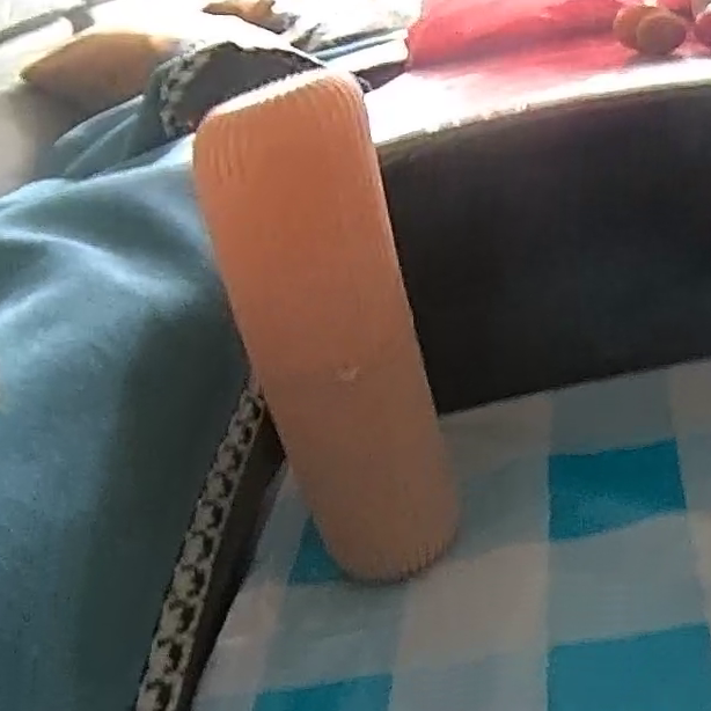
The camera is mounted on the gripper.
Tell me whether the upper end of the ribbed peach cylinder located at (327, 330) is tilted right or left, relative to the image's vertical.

left

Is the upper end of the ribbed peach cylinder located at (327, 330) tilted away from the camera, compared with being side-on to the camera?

no

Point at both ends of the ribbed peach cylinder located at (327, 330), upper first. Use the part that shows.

(268, 84) and (410, 574)

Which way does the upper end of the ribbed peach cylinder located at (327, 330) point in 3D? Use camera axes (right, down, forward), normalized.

(-0.30, -0.88, -0.38)

